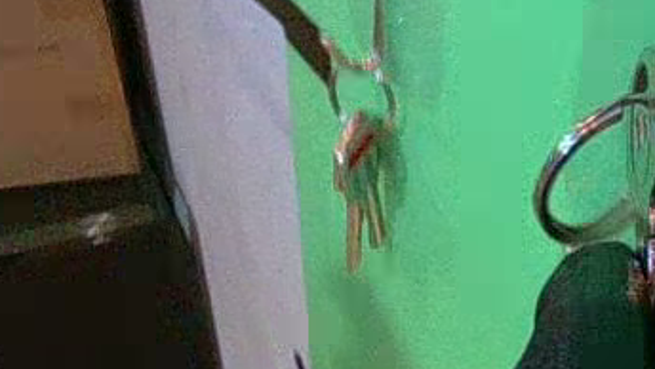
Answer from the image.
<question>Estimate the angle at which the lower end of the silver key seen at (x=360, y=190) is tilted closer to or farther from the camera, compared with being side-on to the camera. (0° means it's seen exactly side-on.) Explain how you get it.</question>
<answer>Ends: lower (x=365, y=270); upper (x=355, y=111)
Axis, upper to lower (right, down, forward): [0.07, 0.71, 0.70]
Result: Farther by 46°</answer>
